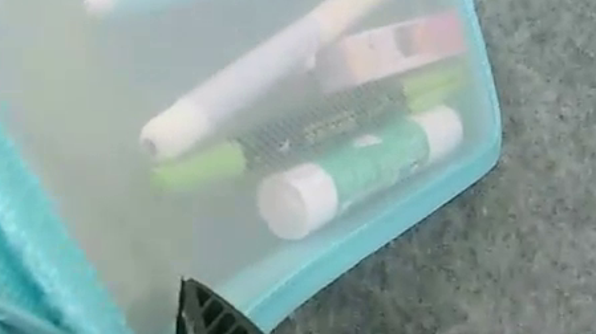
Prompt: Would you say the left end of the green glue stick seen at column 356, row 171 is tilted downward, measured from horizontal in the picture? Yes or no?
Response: Yes.

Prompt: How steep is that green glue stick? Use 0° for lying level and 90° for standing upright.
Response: 10 degrees.

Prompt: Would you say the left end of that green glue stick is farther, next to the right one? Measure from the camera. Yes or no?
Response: No.

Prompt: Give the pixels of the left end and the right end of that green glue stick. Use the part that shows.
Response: column 264, row 221 and column 459, row 116

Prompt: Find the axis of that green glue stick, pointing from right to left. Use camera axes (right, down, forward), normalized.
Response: [-0.76, 0.39, -0.51]

